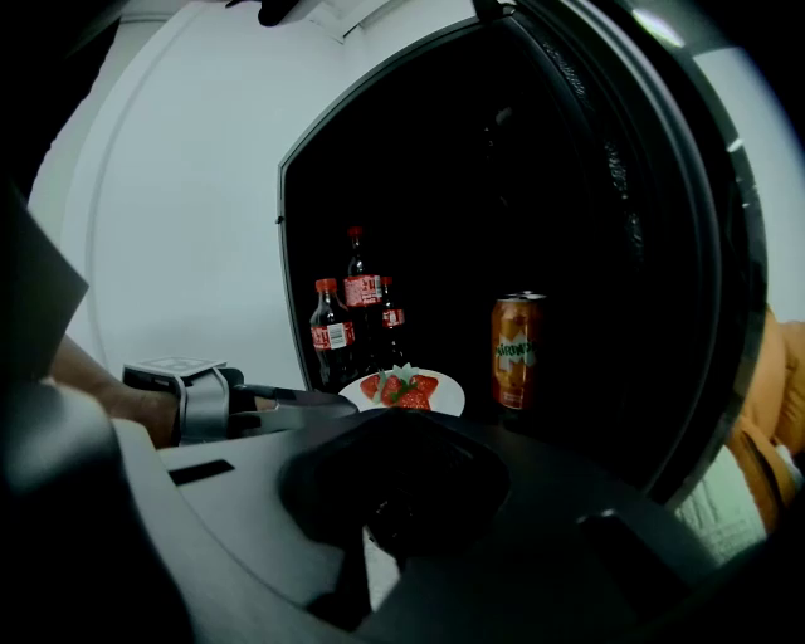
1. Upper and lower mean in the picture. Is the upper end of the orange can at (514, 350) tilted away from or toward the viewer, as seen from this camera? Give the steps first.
Ends: upper (517, 292); lower (507, 409)
Axis, lower to upper (right, down, forward): (-0.07, -0.98, -0.20)
Result: Toward.
